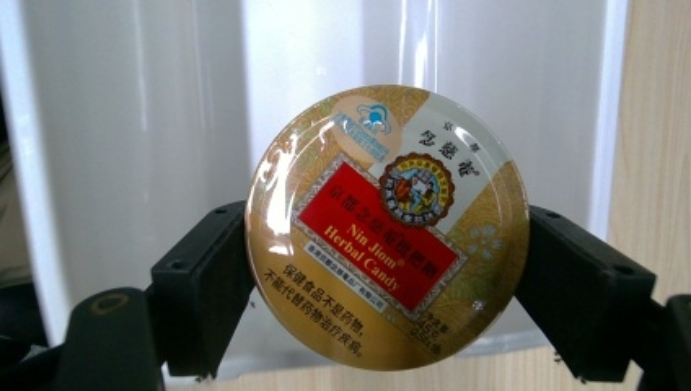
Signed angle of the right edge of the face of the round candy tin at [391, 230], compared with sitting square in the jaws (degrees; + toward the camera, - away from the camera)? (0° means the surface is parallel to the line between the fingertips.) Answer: -1
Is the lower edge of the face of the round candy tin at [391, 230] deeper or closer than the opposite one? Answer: deeper
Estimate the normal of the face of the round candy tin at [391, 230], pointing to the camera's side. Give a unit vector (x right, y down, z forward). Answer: (0.02, 0.08, -1.00)
